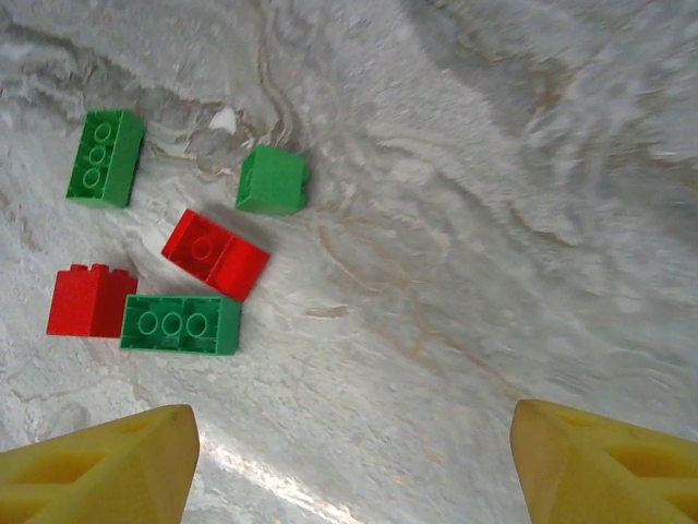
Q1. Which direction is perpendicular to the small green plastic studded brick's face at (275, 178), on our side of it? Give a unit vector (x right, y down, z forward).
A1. [0.49, -0.09, -0.87]

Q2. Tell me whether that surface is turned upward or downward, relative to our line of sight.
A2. Up.

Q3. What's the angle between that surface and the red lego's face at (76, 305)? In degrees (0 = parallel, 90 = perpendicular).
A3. 43°.

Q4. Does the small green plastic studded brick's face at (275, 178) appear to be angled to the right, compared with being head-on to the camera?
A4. Yes.

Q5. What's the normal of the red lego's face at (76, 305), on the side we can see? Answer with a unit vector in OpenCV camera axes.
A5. [-0.23, -0.21, -0.95]

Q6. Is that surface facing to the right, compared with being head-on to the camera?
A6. No.

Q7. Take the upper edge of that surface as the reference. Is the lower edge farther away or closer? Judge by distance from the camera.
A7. Closer.

